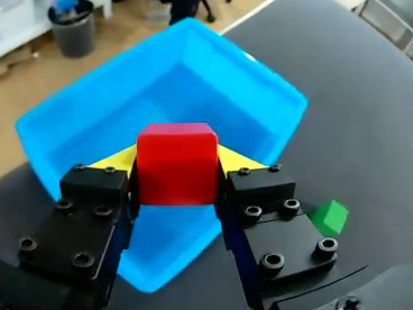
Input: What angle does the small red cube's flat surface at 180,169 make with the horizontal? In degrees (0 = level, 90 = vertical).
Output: 35 deg
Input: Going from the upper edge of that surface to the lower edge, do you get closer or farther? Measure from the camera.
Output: farther
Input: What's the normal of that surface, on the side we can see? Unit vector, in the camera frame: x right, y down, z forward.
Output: x=0.08, y=0.23, z=-0.97
